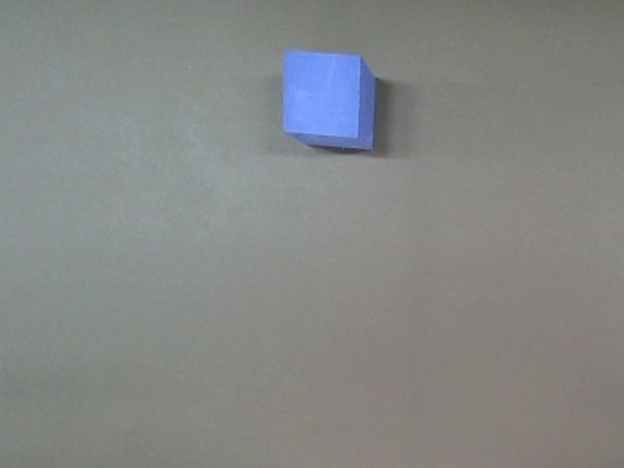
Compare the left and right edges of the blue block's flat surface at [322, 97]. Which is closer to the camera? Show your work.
Normal (right, down, forward): [-0.26, -0.02, -0.97]
Result: the right edge

